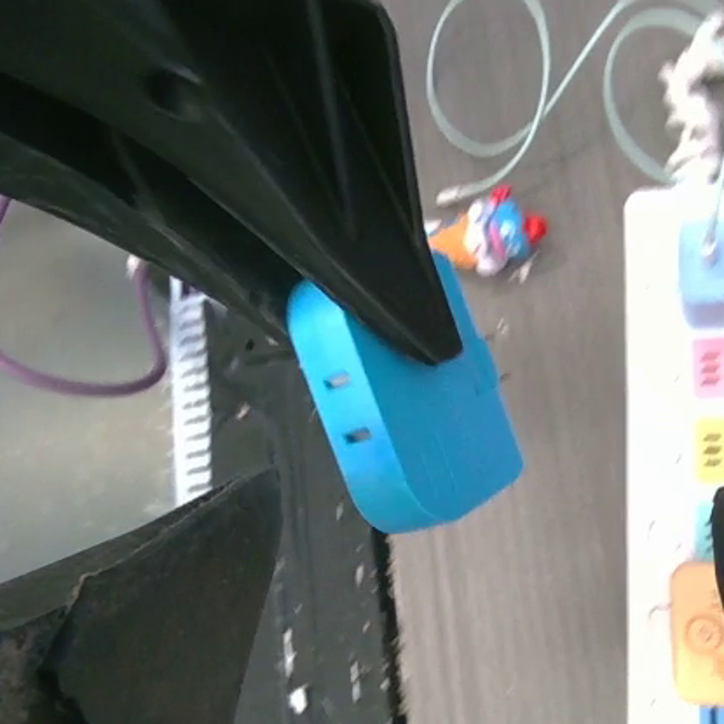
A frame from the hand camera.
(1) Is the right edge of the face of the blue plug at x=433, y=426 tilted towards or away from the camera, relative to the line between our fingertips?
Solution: away from the camera
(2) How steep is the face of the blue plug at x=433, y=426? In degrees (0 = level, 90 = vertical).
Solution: 66 degrees
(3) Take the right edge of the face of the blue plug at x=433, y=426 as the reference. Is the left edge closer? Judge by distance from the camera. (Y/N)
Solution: Y
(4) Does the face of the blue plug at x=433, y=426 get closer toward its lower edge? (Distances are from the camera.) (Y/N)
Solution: Y
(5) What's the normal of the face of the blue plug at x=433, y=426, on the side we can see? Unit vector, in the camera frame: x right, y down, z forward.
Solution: [0.67, -0.27, -0.70]
